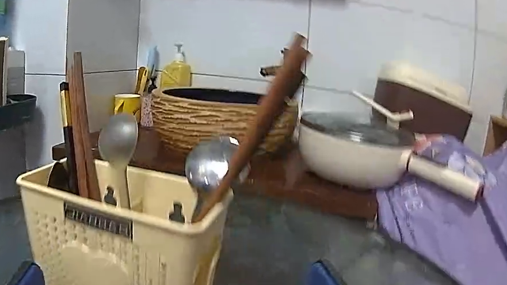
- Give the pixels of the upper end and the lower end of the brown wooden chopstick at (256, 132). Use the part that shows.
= (308, 39) and (200, 224)
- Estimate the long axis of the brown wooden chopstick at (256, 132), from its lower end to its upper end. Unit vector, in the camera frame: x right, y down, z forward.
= [0.51, -0.86, -0.07]
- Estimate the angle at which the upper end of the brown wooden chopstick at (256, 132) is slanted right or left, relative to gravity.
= 24° right
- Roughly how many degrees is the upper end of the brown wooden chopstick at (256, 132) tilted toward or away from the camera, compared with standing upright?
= 9° away
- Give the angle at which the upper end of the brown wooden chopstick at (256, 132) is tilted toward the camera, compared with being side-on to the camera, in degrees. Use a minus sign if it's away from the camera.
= 3
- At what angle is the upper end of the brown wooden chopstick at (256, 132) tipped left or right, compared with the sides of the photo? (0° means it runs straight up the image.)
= 30° right
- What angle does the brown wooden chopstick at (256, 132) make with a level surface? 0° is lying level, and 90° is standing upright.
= 65°
